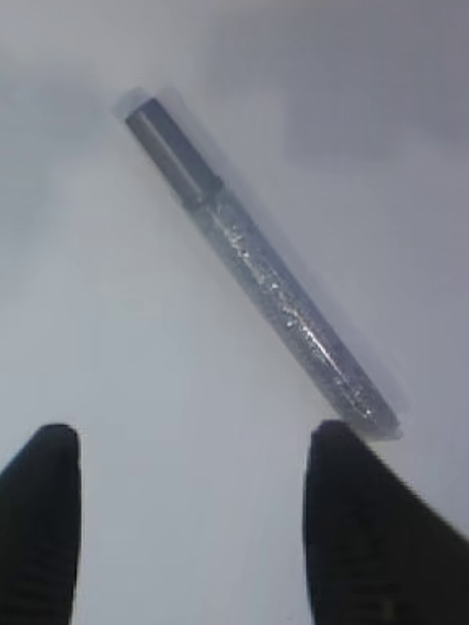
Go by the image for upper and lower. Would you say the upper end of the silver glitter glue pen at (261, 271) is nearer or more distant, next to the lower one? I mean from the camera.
nearer

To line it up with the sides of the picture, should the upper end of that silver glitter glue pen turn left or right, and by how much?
turn it right by 36°

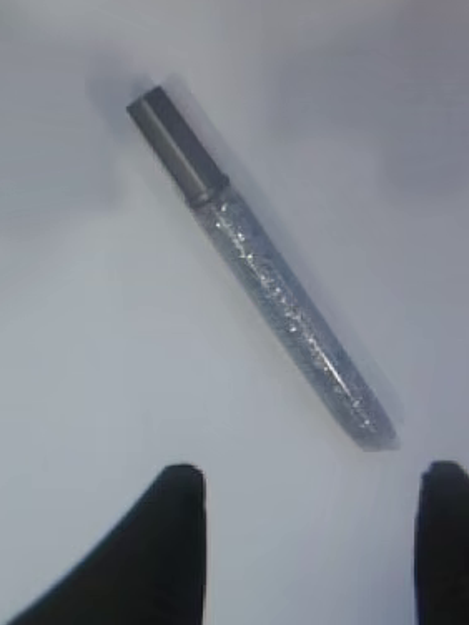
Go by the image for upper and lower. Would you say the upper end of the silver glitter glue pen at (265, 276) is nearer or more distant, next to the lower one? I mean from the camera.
nearer

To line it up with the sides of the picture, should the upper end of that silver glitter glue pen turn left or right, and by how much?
turn it right by 34°

